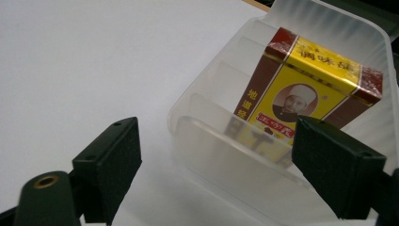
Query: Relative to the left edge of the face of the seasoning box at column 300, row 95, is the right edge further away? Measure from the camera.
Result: no
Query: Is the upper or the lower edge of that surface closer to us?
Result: upper
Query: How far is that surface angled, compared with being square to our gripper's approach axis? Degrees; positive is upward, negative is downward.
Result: -31
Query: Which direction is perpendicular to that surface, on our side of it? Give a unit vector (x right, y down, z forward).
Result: (-0.44, 0.68, -0.59)
